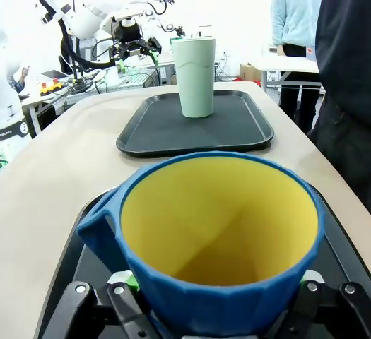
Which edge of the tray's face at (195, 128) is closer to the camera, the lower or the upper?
lower

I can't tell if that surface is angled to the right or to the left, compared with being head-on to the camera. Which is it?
left

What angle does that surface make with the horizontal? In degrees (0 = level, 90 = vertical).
1 deg

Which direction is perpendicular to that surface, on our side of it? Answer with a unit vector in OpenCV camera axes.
(-0.11, -0.85, -0.51)

